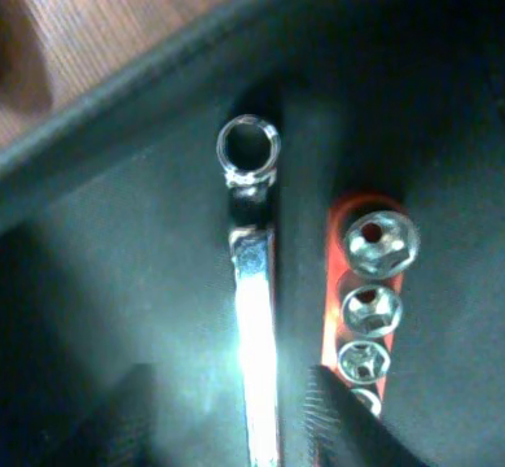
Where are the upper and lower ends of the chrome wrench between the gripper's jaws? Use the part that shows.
247,115 and 262,466
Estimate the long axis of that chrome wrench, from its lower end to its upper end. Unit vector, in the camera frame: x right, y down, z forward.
[-0.04, -0.96, -0.27]
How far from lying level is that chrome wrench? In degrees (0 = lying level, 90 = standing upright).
2°
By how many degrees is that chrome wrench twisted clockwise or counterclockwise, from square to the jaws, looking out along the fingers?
4° CCW
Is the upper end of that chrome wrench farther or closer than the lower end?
Closer
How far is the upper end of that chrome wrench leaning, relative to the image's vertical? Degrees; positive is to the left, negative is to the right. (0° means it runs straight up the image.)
3
